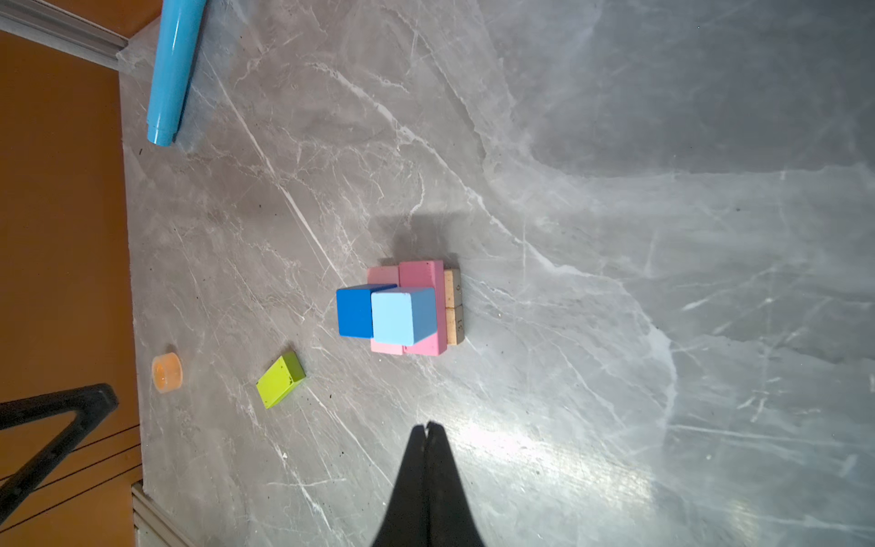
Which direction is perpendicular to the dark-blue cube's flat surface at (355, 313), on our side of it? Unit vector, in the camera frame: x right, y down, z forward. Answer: (-0.46, 0.08, -0.89)
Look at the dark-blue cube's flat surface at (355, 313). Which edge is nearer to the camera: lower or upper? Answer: The upper edge.
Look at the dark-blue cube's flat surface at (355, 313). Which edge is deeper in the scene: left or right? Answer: The left edge.
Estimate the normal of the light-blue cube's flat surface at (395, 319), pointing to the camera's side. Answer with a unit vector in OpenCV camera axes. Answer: (-0.45, 0.08, -0.89)
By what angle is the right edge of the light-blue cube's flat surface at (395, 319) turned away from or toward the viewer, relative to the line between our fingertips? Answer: Toward the viewer by 29°.
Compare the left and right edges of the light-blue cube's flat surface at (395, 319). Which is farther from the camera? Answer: The left edge.
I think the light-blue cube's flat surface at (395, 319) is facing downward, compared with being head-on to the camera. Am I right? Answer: Yes.
